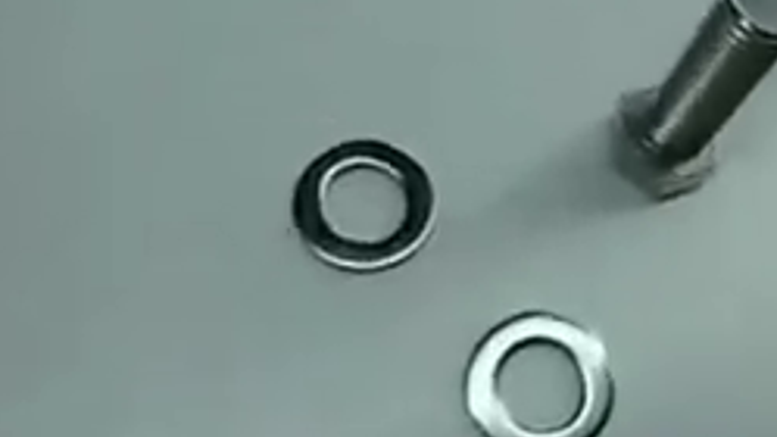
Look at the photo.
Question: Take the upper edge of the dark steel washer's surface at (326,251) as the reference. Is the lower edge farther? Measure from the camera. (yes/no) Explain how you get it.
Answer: Normal (right, down, forward): [0.04, -0.39, -0.92]
Result: no

